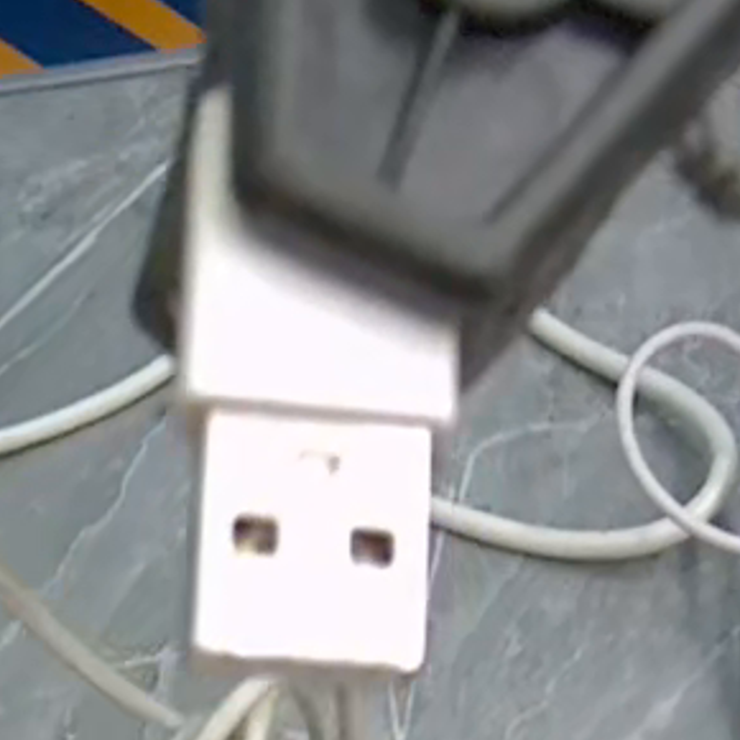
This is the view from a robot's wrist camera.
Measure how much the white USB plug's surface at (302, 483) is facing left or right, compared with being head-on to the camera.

Right by 10 deg.

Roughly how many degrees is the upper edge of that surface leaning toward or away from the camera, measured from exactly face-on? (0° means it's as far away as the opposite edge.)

Away from the camera by 7 deg.

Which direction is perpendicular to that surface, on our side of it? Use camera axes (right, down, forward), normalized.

x=0.22, y=-0.18, z=-0.96

